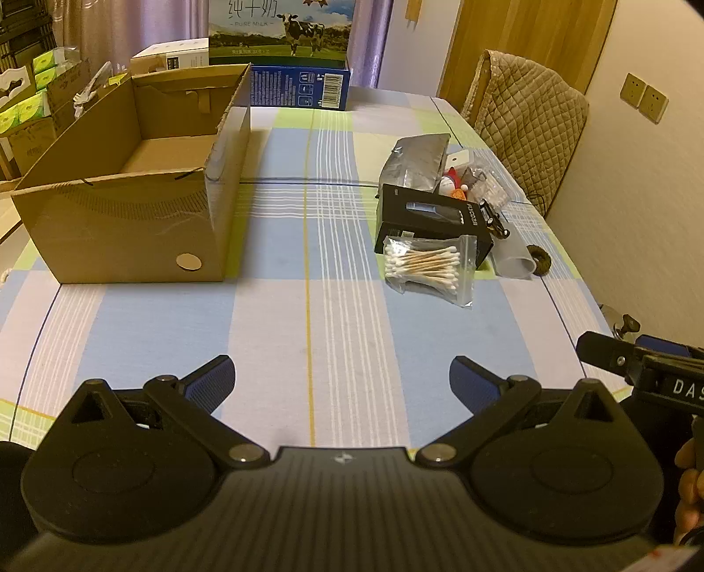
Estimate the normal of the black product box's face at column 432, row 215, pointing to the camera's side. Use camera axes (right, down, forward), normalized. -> [0.15, -0.61, -0.78]
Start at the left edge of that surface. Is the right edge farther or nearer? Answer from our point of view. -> farther
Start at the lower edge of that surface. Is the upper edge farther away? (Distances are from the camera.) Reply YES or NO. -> YES
